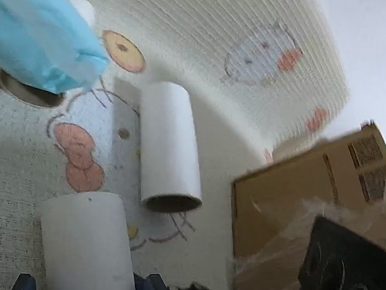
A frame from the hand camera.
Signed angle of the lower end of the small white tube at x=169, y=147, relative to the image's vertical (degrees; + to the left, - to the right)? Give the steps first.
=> Ends: lower x=170, y=212; upper x=164, y=82
Result: -2
